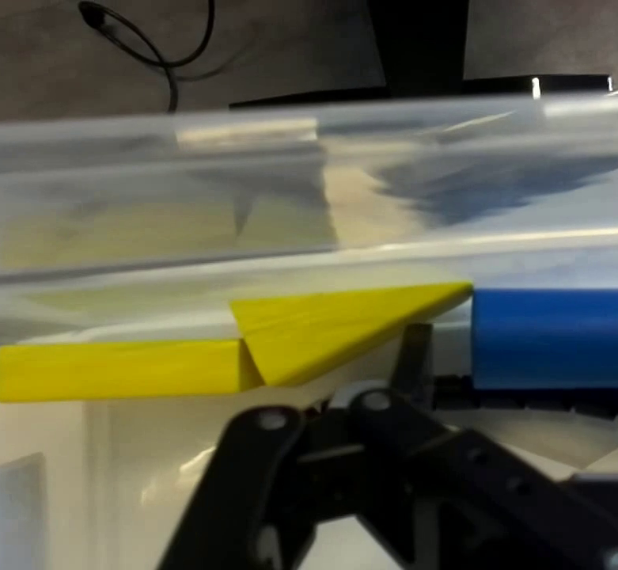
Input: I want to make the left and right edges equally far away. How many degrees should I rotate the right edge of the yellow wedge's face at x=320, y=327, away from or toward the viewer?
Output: Turn it away from the viewer by 5°.
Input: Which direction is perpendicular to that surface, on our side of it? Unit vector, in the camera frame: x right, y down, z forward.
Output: x=-0.11, y=0.03, z=-0.99
